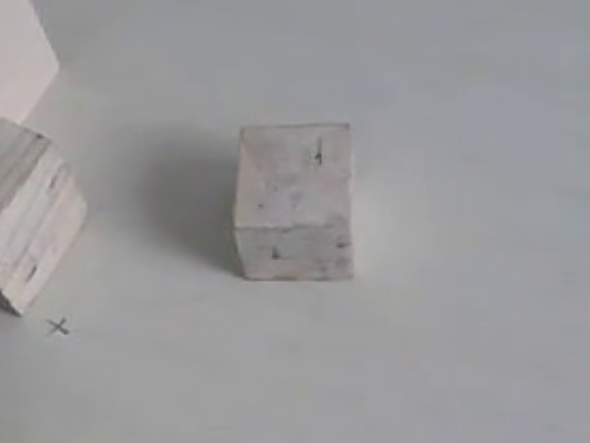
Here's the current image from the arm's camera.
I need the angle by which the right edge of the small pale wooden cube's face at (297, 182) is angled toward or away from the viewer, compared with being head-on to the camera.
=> Toward by 5°
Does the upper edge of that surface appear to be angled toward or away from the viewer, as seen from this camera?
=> Away
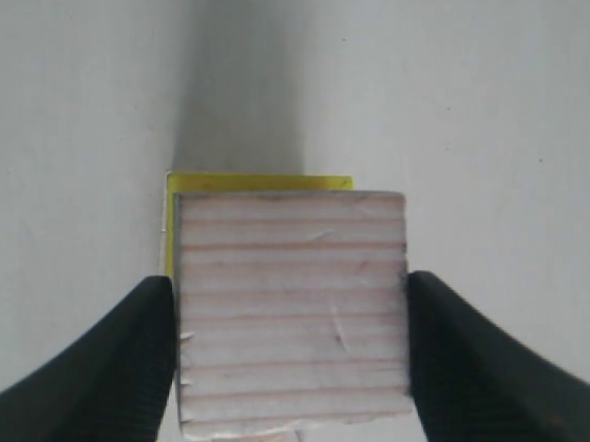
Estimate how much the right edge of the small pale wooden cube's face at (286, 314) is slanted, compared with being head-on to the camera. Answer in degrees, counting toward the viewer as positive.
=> -12
